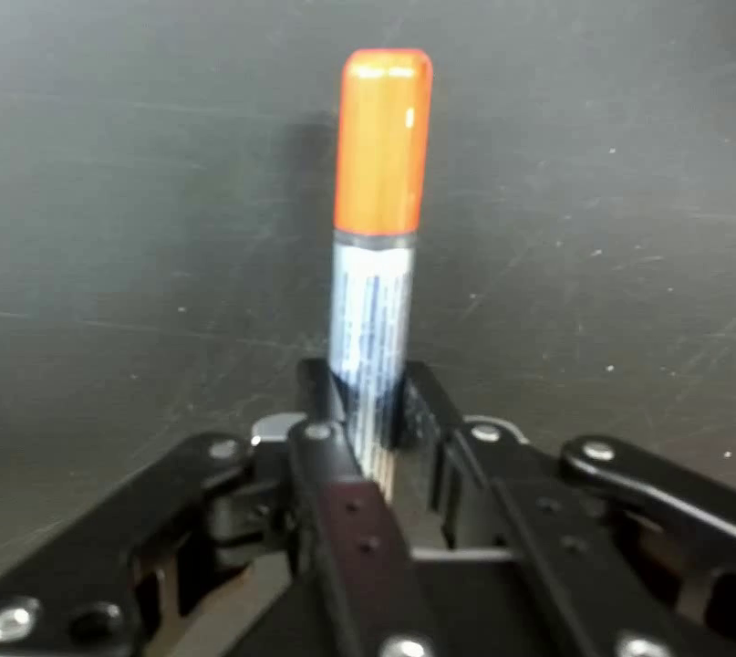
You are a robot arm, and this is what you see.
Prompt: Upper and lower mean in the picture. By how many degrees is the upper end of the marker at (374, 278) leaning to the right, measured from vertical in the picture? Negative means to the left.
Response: 3

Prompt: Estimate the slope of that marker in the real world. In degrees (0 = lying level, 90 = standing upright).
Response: 3 degrees

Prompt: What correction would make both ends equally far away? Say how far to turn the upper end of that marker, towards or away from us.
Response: turn it away from us by 17 degrees

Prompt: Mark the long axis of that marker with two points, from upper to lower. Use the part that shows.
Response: (387, 49) and (361, 494)

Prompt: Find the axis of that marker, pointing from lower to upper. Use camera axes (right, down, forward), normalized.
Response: x=0.05, y=-0.94, z=-0.34

